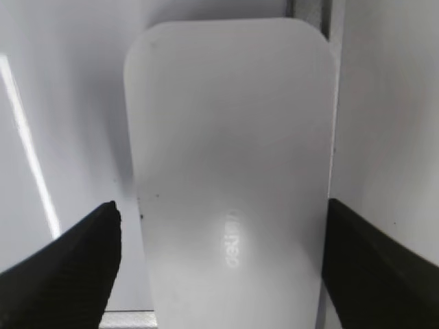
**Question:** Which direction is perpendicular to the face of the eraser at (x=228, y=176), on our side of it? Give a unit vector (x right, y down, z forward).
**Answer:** (-0.03, 0.39, -0.92)

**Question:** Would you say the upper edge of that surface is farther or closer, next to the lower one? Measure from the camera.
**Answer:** closer

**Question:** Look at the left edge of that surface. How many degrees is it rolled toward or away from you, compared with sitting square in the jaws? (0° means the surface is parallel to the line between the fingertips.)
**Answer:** away by 3 degrees

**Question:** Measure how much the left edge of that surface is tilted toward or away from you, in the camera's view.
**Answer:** 0 degrees

